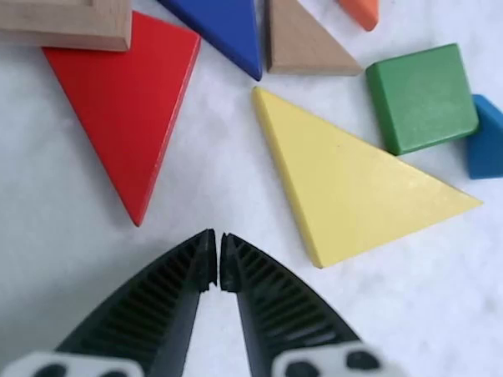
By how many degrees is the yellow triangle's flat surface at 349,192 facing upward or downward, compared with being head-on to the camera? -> upward by 2°
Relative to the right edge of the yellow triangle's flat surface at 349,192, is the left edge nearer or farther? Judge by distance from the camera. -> nearer
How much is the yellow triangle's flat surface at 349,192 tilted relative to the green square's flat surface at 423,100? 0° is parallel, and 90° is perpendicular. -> 2°
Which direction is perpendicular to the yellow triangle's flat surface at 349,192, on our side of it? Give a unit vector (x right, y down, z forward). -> (0.15, -0.04, -0.99)
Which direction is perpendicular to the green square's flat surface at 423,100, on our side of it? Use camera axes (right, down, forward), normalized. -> (0.11, -0.03, -0.99)
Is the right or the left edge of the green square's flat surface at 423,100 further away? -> the right edge
